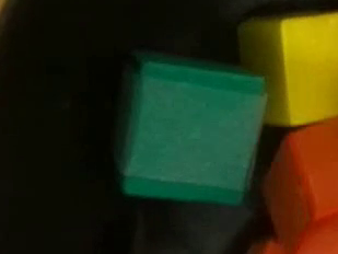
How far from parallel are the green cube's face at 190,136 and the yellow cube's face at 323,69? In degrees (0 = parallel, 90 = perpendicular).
3 degrees
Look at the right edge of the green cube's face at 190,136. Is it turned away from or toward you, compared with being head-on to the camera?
away
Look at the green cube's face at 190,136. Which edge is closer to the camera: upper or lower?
upper
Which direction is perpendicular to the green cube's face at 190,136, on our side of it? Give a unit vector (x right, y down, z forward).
x=0.17, y=0.25, z=-0.95
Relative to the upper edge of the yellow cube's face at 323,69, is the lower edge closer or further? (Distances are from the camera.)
further
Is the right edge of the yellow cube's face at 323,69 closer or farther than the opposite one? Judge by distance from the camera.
farther
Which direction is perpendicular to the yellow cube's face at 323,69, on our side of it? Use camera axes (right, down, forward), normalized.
x=0.17, y=0.20, z=-0.97
